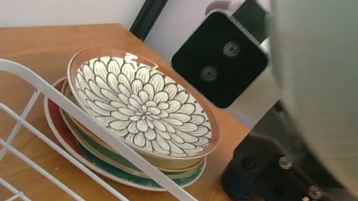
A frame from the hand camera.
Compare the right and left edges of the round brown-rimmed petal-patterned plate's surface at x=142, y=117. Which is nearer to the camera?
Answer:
Left.
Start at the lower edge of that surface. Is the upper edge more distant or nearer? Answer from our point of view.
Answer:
More distant.
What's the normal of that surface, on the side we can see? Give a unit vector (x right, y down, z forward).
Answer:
[0.49, -0.73, -0.49]
